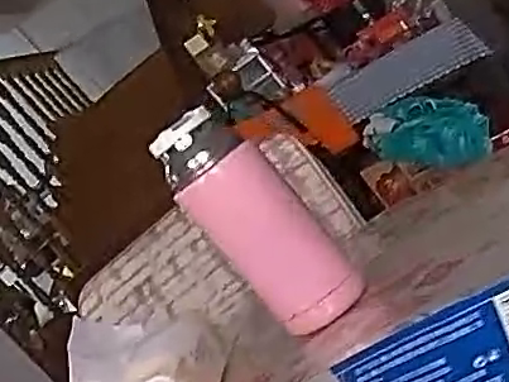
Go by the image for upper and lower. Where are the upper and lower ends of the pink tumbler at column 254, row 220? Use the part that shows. column 173, row 123 and column 333, row 320
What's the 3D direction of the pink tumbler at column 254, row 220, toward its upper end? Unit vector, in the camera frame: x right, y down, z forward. x=-0.61, y=-0.79, z=-0.04
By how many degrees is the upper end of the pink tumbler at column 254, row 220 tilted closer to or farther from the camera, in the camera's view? closer to the camera by 4°
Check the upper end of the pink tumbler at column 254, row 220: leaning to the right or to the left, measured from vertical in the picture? to the left
